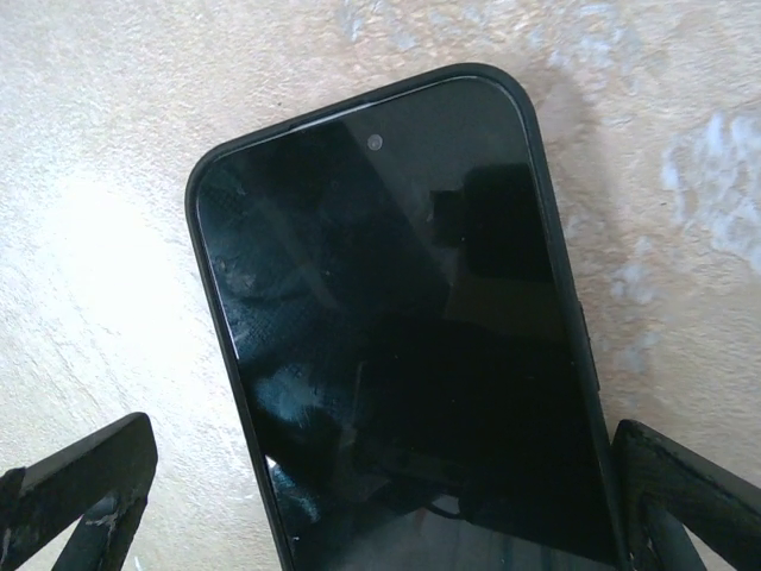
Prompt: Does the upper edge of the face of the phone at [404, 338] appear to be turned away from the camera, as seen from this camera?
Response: no

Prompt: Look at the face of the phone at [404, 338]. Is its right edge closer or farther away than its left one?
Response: closer

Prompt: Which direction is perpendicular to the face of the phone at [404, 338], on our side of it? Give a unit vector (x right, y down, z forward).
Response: [-0.22, 0.13, -0.97]

